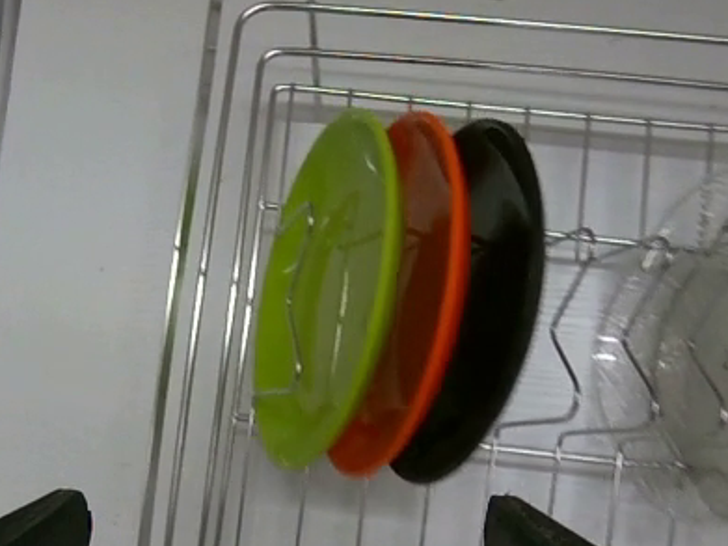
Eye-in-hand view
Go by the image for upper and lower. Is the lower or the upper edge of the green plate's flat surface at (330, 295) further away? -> Upper.
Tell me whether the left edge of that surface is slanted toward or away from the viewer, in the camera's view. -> Away.
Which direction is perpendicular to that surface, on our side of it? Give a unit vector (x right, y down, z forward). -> x=-0.88, y=-0.23, z=-0.41
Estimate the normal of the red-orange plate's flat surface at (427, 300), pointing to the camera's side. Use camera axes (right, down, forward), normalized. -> x=-0.89, y=-0.20, z=-0.40
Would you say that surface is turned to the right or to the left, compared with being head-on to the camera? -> Left.
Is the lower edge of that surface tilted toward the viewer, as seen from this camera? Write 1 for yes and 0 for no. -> 1
